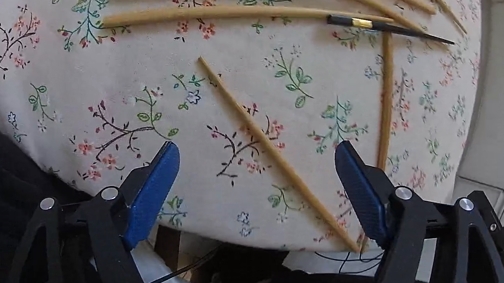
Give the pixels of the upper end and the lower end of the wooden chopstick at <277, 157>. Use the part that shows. <199, 57> and <358, 251>
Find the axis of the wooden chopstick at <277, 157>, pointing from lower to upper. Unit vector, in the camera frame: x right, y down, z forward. x=-0.59, y=-0.74, z=-0.32
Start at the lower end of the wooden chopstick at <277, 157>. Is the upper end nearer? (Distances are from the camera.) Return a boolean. true
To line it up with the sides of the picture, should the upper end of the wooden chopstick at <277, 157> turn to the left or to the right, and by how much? turn it right by 39 degrees
